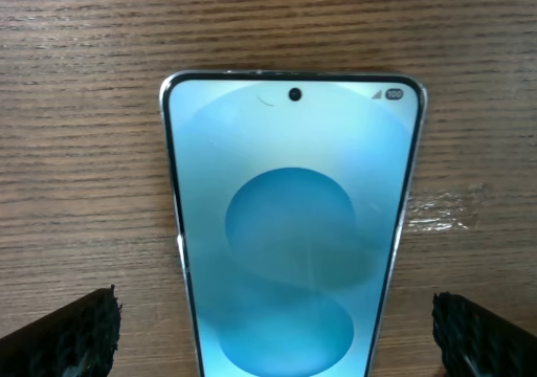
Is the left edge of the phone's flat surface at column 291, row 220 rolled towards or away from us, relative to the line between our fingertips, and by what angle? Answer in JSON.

{"direction": "towards", "degrees": 2}

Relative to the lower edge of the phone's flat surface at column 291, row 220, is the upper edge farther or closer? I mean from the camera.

closer

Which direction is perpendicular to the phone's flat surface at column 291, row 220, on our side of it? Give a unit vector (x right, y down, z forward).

x=0.00, y=0.43, z=-0.90

